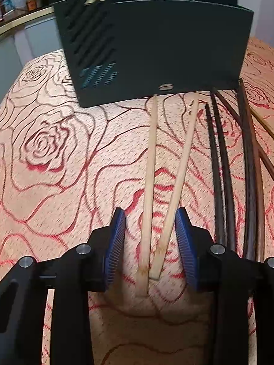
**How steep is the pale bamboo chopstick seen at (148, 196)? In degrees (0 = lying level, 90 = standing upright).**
0°

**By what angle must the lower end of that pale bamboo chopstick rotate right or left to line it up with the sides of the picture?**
turn it 4° right

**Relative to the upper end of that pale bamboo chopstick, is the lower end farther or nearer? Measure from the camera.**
nearer

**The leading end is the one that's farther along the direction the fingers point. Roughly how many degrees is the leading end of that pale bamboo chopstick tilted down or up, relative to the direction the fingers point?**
39° up

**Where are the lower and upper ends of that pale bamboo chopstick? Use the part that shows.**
(141, 296) and (155, 95)

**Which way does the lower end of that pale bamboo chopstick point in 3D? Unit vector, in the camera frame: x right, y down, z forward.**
[-0.09, 0.85, -0.51]

